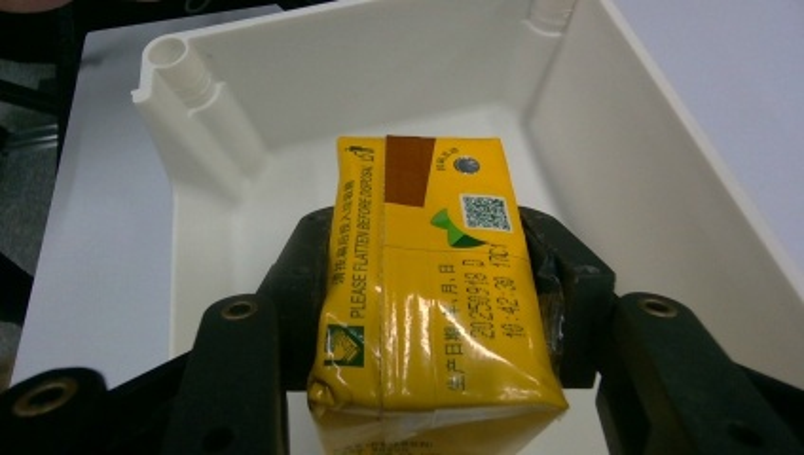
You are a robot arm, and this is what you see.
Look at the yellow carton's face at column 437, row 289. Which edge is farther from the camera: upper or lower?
upper
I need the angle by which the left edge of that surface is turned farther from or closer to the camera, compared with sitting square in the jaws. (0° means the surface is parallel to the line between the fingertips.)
1° closer
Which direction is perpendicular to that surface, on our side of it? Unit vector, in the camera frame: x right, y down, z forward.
[0.03, -0.53, -0.84]
